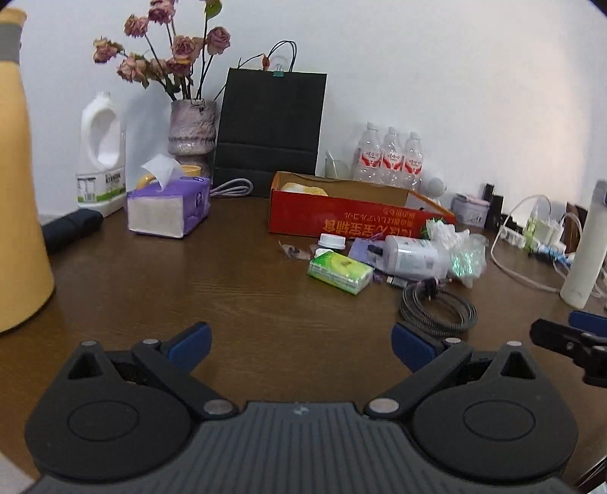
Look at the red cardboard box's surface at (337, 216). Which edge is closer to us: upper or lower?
upper
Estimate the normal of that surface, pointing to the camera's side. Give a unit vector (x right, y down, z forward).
x=0.06, y=0.43, z=-0.90
